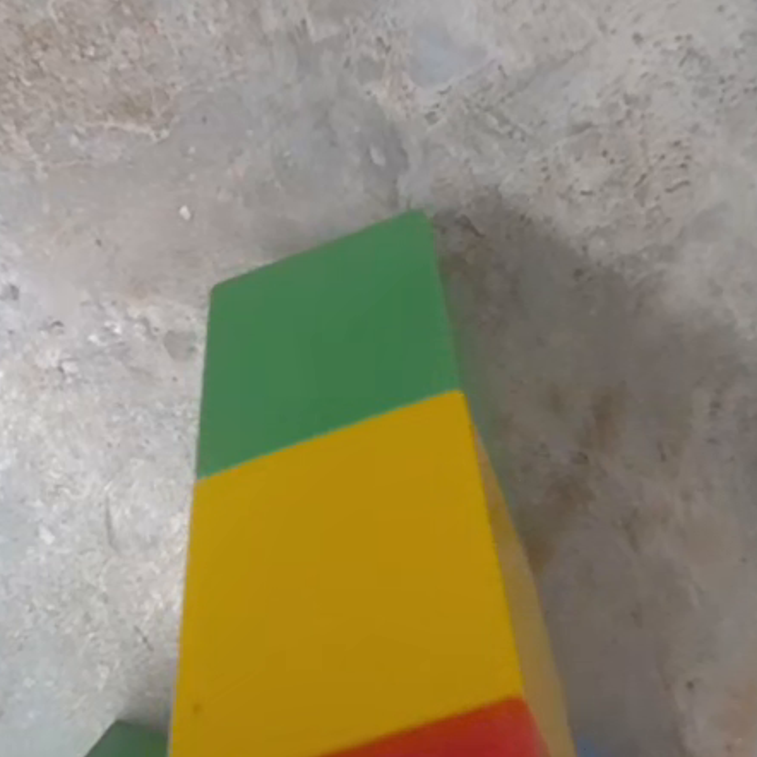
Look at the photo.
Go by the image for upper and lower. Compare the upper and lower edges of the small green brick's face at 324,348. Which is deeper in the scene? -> upper
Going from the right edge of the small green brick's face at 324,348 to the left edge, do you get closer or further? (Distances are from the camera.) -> further
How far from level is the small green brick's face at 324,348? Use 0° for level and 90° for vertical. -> 62°
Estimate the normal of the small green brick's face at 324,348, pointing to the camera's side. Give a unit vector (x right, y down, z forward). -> x=-0.31, y=-0.79, z=-0.53
